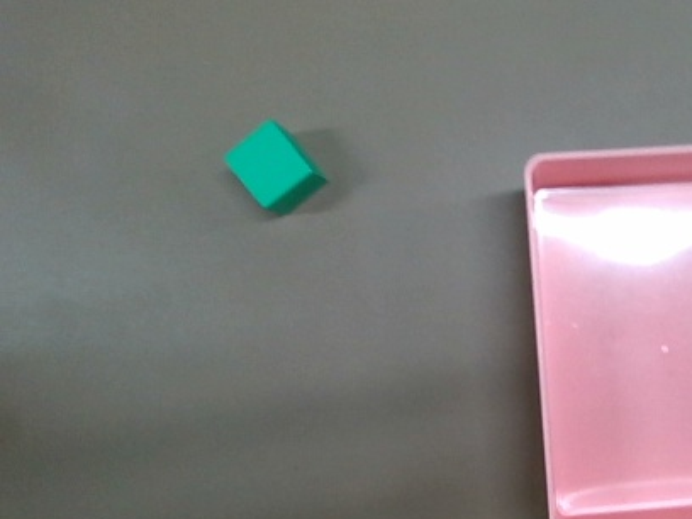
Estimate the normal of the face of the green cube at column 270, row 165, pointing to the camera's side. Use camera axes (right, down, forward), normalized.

[-0.22, 0.00, -0.98]

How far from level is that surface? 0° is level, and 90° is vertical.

1 degree

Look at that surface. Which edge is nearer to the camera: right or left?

the right edge

